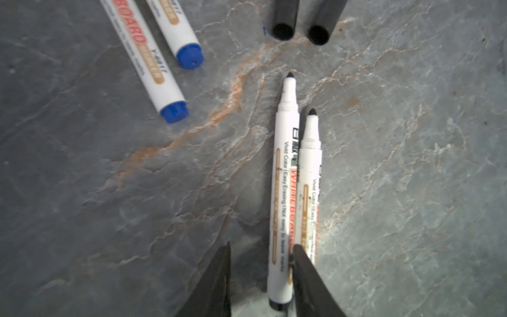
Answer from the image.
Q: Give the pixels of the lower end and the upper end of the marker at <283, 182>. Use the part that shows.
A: <276, 310> and <289, 73>
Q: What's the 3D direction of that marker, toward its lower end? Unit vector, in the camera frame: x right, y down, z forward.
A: [-0.06, 1.00, -0.01]
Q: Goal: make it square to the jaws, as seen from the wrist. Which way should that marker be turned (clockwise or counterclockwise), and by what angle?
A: Turn it CCW by 4°.
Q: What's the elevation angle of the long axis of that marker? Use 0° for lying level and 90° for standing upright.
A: 1°.
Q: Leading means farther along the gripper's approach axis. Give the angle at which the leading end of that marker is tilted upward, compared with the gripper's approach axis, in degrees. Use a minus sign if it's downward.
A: 62
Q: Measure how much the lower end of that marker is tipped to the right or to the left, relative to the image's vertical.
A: Left by 3°.
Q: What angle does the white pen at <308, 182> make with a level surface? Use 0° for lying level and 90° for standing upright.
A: 3°.
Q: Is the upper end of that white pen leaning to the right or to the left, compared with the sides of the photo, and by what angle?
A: Right by 3°.
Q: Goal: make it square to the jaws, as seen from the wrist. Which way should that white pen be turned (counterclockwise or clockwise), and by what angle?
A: Turn it CCW by 6°.
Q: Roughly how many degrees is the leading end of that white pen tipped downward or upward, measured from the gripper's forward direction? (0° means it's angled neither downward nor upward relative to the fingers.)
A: Up by 58°.
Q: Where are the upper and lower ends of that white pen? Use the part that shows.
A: <313, 108> and <304, 262>
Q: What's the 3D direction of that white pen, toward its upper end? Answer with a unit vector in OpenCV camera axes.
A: [0.09, -0.99, 0.09]
